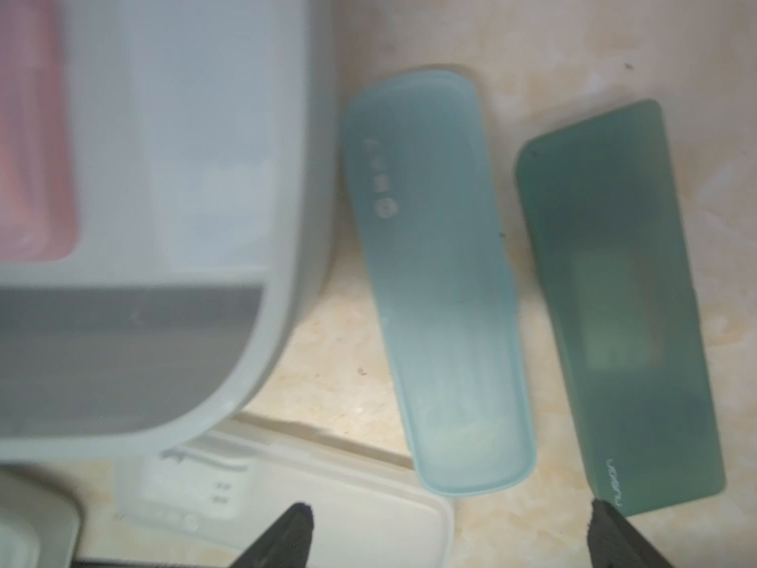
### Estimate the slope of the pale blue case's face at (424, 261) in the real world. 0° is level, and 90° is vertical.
3 degrees

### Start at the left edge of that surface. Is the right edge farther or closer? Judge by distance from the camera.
Closer

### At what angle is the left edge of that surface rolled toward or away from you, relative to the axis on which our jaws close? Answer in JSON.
{"direction": "away", "degrees": 4}

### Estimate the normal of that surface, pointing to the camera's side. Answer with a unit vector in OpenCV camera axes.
[-0.29, 0.07, -0.95]

